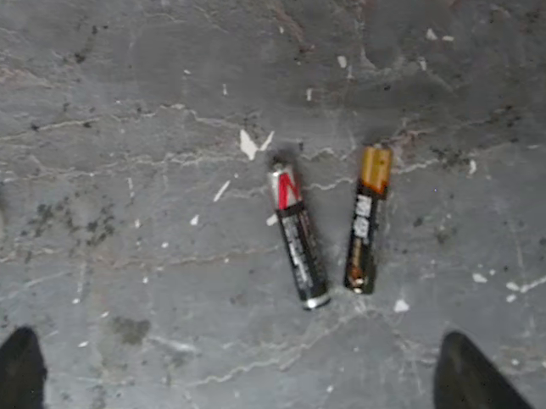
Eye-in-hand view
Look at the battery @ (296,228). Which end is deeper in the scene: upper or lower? the lower end
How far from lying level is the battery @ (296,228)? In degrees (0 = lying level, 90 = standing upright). 1 deg
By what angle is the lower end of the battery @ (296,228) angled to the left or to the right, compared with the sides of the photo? to the right by 15 deg
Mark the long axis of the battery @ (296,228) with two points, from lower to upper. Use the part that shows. (317,307) and (276,155)
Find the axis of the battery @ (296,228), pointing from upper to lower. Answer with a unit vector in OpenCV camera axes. (0.28, 0.95, 0.14)
